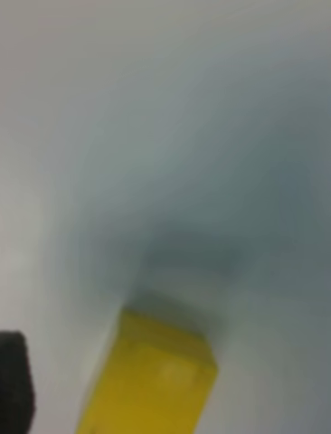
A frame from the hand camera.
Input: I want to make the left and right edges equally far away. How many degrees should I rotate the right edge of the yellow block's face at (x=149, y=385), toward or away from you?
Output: turn it 2° toward me
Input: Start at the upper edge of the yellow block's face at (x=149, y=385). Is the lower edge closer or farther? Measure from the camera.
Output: farther
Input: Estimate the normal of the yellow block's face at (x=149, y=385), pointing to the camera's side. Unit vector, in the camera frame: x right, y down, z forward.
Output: x=0.05, y=0.08, z=-1.00
